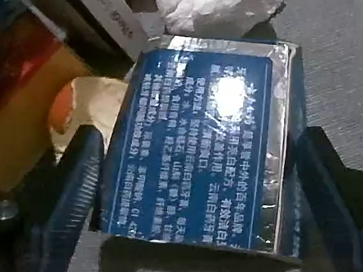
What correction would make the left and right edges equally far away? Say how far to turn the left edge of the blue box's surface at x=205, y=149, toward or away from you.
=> Turn it 4 deg toward me
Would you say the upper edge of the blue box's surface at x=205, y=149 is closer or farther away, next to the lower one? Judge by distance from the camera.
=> Farther away
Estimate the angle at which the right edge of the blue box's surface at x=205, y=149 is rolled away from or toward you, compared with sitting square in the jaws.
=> 5 deg toward
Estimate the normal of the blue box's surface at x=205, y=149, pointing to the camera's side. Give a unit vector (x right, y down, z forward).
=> x=-0.11, y=-0.30, z=-0.95
